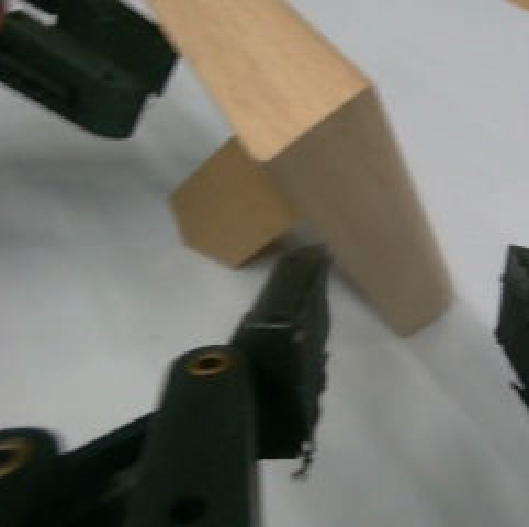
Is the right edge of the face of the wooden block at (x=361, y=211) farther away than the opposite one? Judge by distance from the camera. Yes
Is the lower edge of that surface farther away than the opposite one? Yes
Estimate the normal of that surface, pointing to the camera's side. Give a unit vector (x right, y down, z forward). [0.42, 0.67, -0.61]
